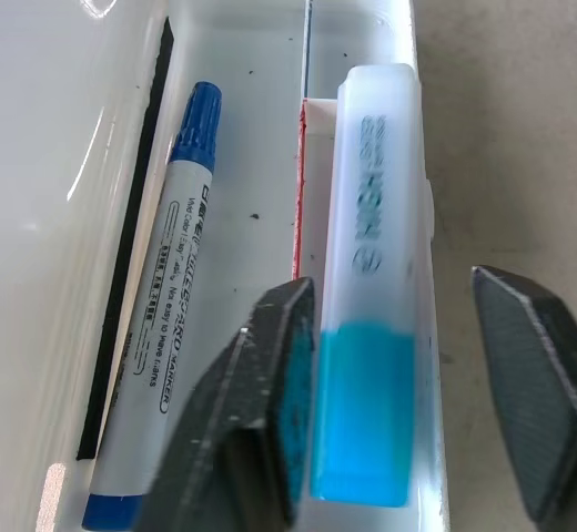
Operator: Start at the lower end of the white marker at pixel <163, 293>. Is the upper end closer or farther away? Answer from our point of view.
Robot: Farther away
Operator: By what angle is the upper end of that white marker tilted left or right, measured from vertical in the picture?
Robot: 12 deg right
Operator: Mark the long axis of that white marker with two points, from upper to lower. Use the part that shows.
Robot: <210, 83> and <113, 530>
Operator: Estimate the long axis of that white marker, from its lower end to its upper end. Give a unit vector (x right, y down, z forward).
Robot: x=0.12, y=-0.95, z=0.29
